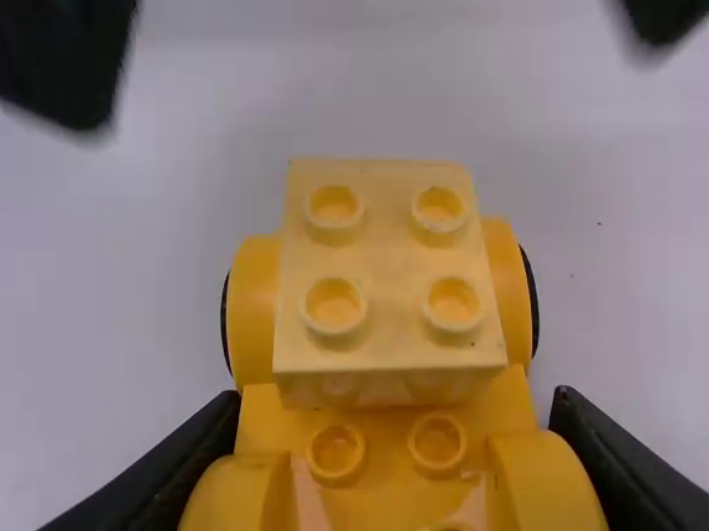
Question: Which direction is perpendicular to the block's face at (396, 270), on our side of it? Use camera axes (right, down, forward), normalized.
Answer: (-0.05, -0.43, -0.90)

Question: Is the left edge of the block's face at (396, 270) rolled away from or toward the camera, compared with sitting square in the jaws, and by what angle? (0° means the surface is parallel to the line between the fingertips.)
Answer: toward the camera by 2°

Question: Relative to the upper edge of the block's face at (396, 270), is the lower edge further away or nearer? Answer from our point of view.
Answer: nearer

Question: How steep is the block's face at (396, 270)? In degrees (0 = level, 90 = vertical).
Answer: 14°

